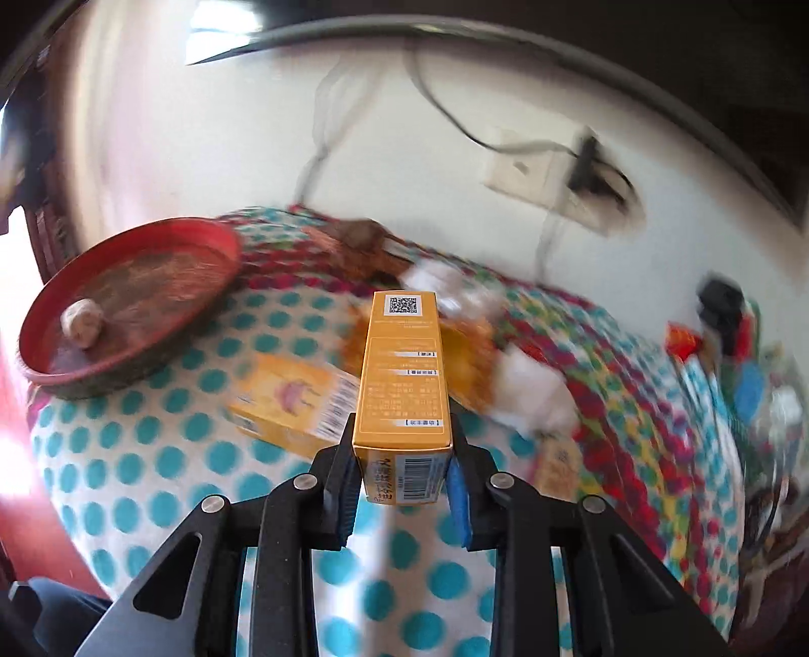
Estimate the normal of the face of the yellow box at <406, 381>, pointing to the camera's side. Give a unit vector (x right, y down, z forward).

[0.02, -0.79, -0.62]

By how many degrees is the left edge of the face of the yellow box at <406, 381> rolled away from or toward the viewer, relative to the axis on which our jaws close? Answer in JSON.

{"direction": "toward", "degrees": 1}

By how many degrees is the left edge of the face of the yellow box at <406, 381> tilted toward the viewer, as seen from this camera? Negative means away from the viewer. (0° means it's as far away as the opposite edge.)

2

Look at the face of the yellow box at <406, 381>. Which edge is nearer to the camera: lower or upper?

The lower edge.

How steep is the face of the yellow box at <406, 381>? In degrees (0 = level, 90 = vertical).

8 degrees.

